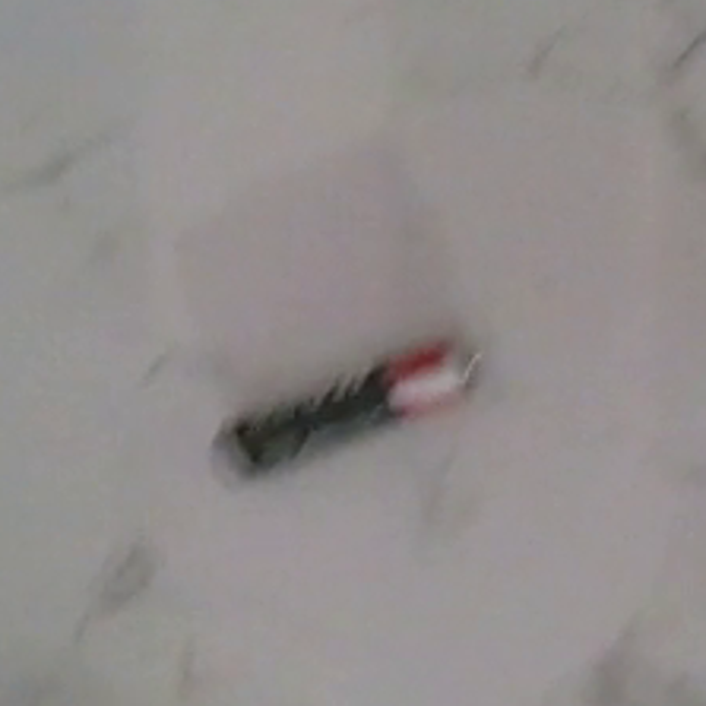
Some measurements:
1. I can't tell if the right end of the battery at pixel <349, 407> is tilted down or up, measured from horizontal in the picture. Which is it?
Up
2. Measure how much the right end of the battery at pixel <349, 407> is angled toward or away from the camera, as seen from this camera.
18 degrees toward
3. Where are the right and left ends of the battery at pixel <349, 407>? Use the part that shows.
<476, 357> and <220, 457>
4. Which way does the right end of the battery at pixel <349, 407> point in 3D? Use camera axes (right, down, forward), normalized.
(0.89, -0.36, -0.29)
